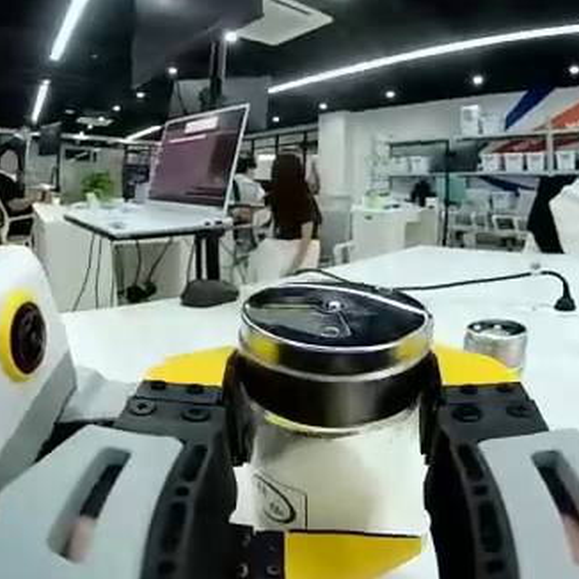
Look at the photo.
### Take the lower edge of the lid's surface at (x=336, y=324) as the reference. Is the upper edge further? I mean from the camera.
yes

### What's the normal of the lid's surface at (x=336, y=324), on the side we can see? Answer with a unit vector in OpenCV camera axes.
x=0.01, y=-0.93, z=-0.37

